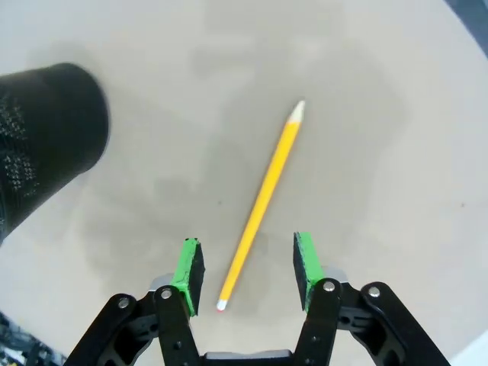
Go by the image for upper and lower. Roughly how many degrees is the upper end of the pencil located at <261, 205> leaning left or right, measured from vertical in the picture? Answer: 22° right.
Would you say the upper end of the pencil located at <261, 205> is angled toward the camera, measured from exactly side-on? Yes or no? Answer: Yes.
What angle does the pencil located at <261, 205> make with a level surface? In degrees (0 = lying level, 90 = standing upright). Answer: 0°.
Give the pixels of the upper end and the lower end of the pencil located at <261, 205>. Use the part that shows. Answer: <301, 100> and <217, 310>
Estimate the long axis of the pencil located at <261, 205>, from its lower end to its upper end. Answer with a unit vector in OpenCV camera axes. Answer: x=0.30, y=-0.87, z=-0.40
